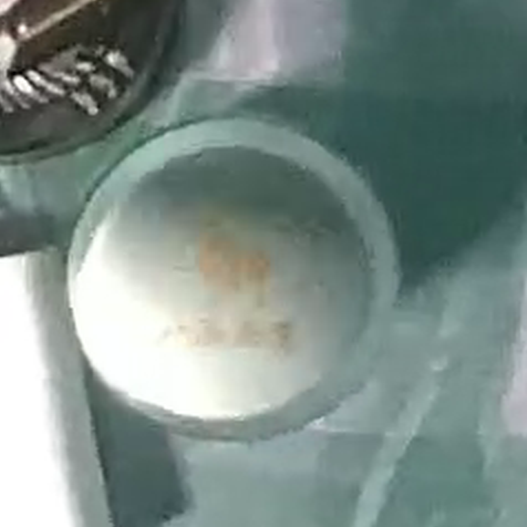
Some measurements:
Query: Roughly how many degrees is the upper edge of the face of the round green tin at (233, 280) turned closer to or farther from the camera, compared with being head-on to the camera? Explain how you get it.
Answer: Normal (right, down, forward): x=0.00, y=0.12, z=-0.99
Result: Closer by 8°.
